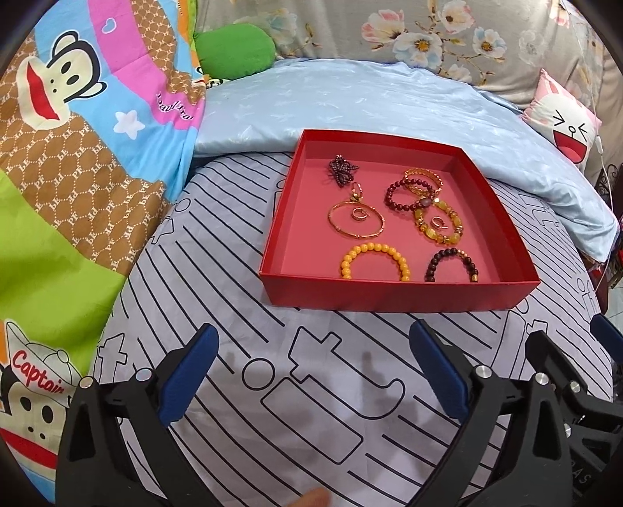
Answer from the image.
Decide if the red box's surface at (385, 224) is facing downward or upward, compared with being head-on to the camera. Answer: up
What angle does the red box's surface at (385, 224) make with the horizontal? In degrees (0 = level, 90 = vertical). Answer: 1°
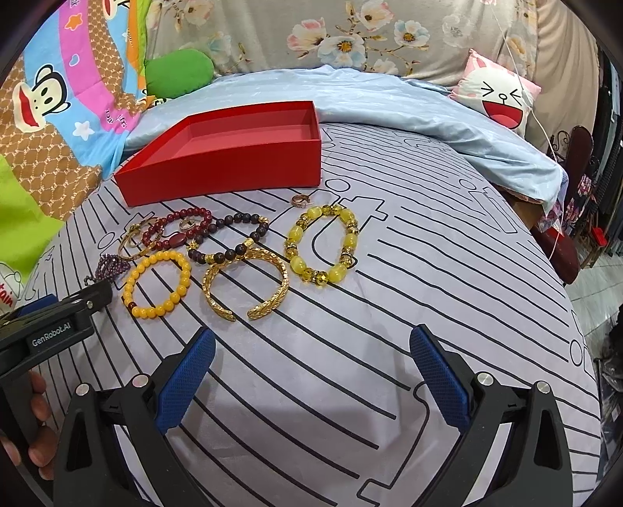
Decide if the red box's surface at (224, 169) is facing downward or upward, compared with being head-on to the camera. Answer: down
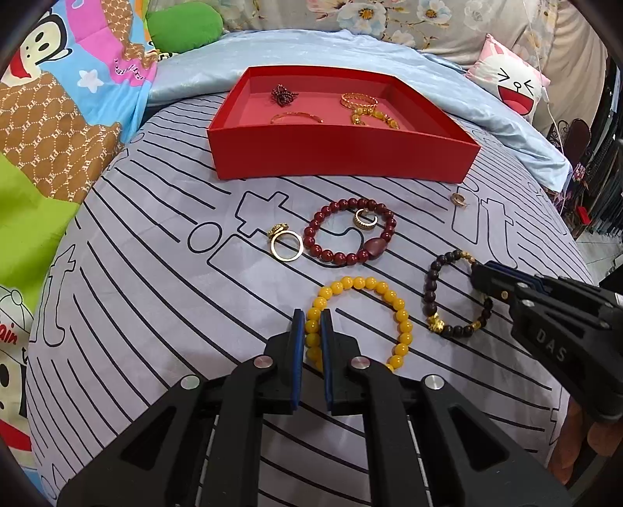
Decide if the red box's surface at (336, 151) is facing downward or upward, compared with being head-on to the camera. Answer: down
